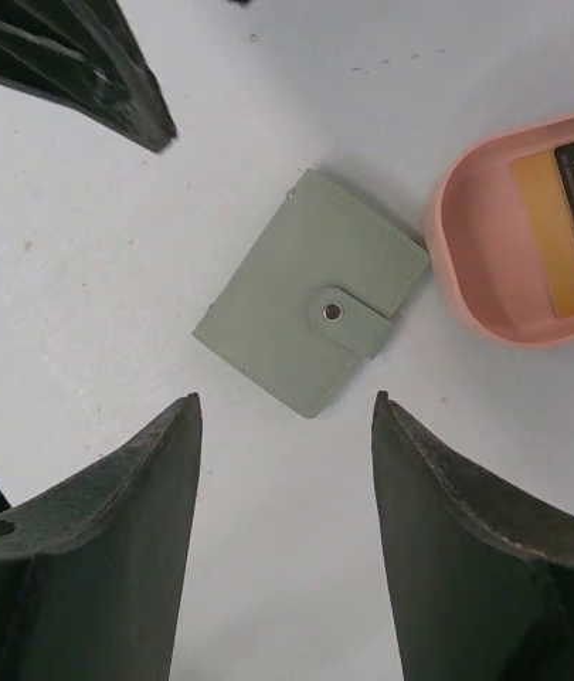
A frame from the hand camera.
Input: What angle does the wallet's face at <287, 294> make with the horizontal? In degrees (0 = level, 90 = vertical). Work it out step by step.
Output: Normal (right, down, forward): (-0.09, 0.06, -0.99)
Up: (-0.01, 0.01, -1.00)
Result: 6 deg
